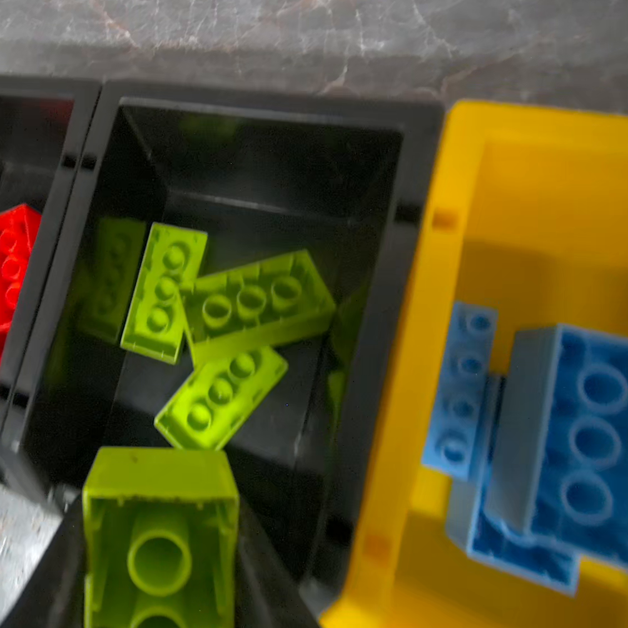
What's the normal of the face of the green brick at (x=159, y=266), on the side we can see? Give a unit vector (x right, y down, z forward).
[0.12, -0.07, -0.99]
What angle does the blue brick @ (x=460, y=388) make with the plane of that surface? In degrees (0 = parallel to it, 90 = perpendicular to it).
3 deg
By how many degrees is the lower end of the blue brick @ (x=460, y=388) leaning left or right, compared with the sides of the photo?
10 deg left
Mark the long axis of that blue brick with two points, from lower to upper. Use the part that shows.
(x=445, y=474) and (x=474, y=304)
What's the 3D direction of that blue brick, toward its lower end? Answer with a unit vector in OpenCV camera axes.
[-0.20, 0.97, -0.15]
